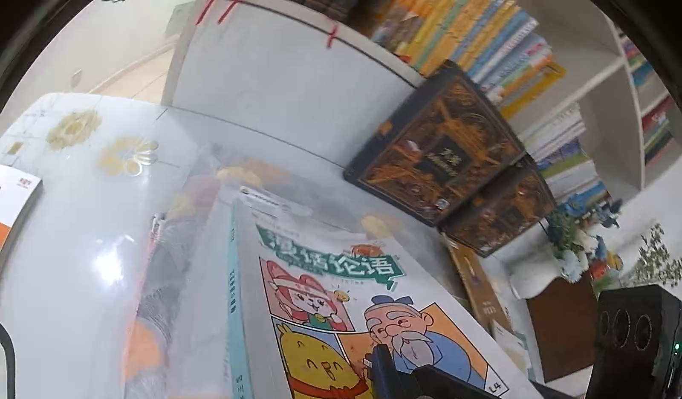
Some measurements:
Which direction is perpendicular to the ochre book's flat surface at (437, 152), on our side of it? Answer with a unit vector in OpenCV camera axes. x=0.09, y=0.64, z=-0.76
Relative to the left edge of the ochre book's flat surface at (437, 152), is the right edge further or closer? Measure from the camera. Further
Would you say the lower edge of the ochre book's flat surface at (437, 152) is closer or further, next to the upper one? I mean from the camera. Further
